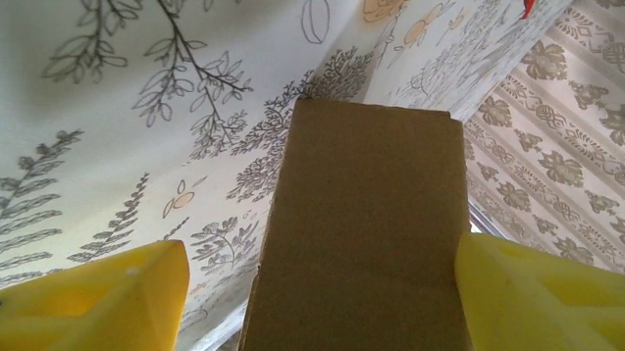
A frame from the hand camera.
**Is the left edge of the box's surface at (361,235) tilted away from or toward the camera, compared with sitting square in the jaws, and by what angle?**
5 degrees toward the camera

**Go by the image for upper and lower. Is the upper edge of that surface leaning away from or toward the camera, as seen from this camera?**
Away from the camera

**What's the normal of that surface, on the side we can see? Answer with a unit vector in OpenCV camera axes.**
[0.06, -0.37, -0.93]

